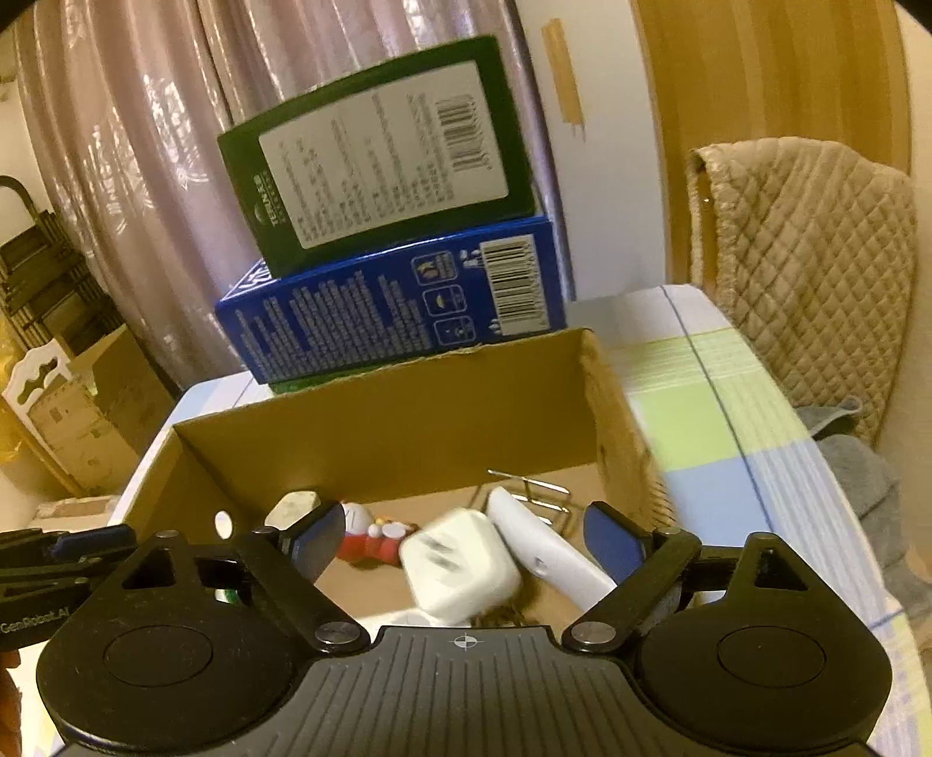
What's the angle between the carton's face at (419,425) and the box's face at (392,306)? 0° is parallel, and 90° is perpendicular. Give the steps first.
Normal (right, down, forward): x=0.03, y=0.61, z=-0.79
Other normal: x=-0.07, y=0.62, z=-0.78
Result: 6°
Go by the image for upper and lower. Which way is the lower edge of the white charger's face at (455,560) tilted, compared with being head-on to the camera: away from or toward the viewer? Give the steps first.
Normal (right, down, forward): x=-0.31, y=-0.72, z=-0.62
Result: toward
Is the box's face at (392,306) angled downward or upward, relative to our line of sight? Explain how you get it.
Normal (right, down, forward): x=-0.07, y=0.62, z=-0.78
Result: down
